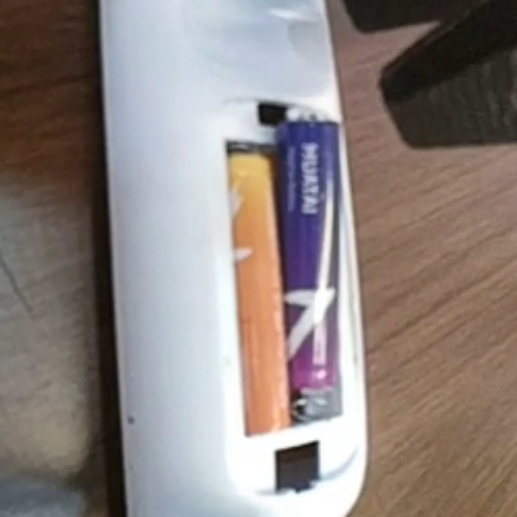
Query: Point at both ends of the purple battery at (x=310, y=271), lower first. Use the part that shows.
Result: (x=311, y=422) and (x=305, y=119)
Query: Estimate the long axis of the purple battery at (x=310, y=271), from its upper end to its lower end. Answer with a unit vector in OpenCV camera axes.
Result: [0.02, 1.00, 0.01]
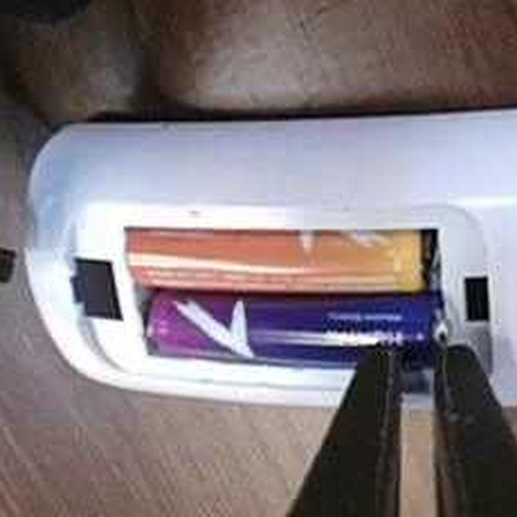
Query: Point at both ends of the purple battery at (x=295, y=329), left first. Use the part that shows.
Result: (x=149, y=328) and (x=440, y=322)
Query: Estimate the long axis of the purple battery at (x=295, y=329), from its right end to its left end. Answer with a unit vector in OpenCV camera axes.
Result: [-0.91, 0.05, 0.40]
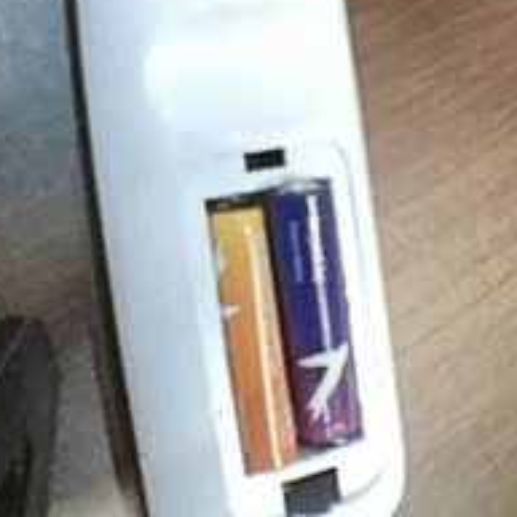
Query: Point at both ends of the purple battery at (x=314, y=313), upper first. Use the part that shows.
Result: (x=298, y=182) and (x=331, y=445)
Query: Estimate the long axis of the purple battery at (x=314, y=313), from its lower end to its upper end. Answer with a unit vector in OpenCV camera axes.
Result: [-0.12, -0.97, -0.22]
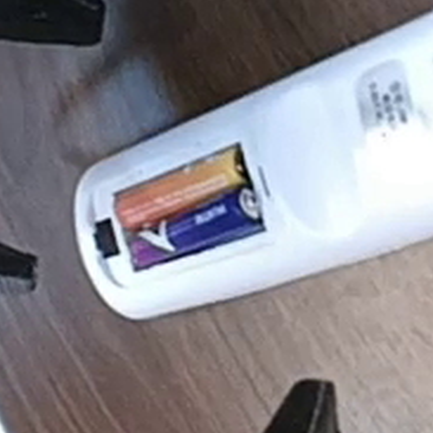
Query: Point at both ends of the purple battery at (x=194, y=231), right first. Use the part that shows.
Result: (x=261, y=206) and (x=128, y=255)
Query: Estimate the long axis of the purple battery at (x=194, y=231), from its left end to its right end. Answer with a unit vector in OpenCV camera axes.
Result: [0.72, -0.28, -0.64]
